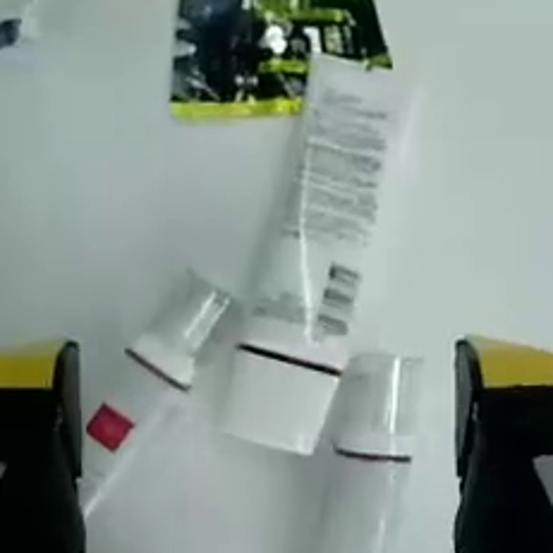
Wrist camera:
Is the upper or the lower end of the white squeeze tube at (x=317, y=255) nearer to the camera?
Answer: Lower
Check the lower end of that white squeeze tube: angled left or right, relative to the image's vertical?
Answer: Left
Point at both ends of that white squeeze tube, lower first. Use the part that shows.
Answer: (x=266, y=443) and (x=362, y=64)
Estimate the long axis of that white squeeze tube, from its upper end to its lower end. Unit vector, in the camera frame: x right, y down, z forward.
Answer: (-0.26, 0.91, -0.32)
